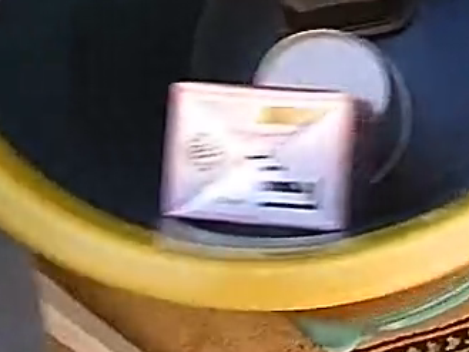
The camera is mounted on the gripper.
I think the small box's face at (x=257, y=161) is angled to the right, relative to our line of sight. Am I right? no
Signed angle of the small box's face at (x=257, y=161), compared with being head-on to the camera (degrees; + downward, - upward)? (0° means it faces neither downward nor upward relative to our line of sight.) 0
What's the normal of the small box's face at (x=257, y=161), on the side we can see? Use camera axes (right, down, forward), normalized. (-0.25, 0.02, -0.97)
